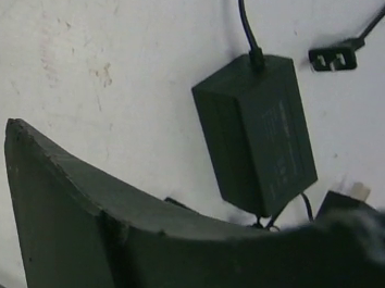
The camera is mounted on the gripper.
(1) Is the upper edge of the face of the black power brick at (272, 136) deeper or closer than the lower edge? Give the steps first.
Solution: Normal (right, down, forward): x=0.73, y=0.26, z=-0.63
Result: Closer
